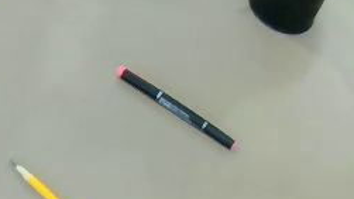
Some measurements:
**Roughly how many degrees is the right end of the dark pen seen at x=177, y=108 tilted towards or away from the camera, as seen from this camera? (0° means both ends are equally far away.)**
Towards by 7 degrees

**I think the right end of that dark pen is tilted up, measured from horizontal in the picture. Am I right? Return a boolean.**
False

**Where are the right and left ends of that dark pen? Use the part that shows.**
x=237, y=148 and x=117, y=69

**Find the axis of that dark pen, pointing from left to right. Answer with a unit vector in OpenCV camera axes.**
(0.83, 0.54, -0.13)

